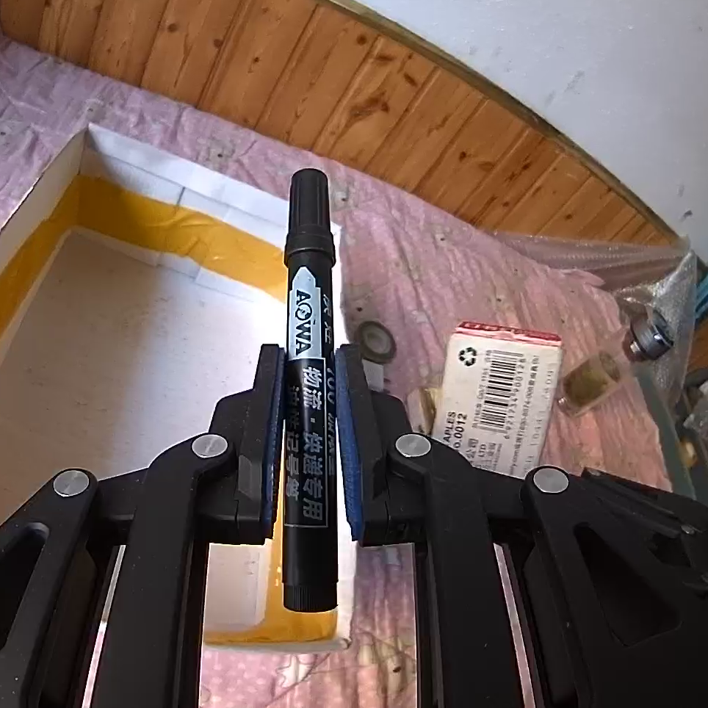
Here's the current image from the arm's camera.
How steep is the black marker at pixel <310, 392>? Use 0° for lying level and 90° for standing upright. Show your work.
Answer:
Ends: lower <309, 611>; upper <309, 169>
Axis, upper to lower (right, down, forward): [0.04, 0.95, -0.32]
Up: [0.51, -0.49, -0.71]
Result: 12 degrees
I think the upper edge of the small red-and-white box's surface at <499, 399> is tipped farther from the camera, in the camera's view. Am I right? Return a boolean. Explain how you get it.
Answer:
Normal (right, down, forward): [-0.35, 0.11, -0.93]
Result: false
